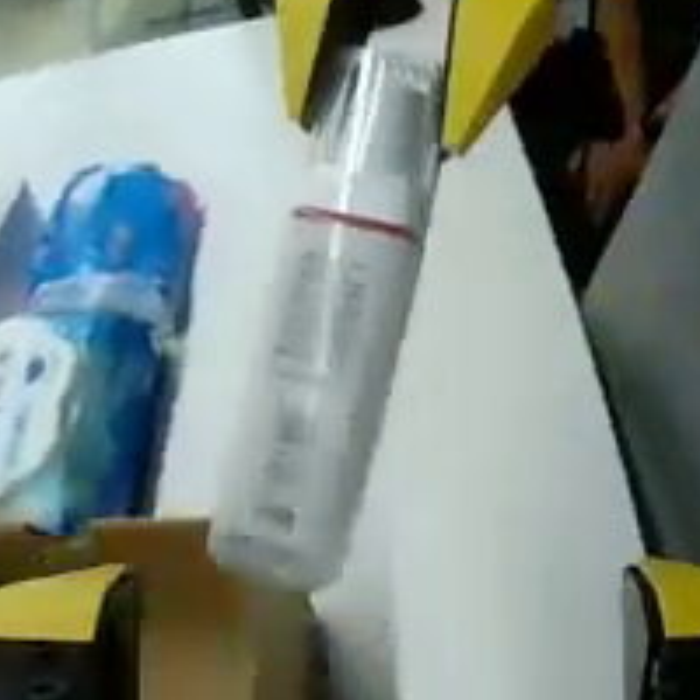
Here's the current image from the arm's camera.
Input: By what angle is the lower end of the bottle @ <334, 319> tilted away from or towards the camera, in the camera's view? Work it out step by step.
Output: Ends: lower <271, 582>; upper <399, 56>
Axis, upper to lower (right, down, forward): [-0.24, 0.97, 0.01]
Result: Towards the camera by 2°.
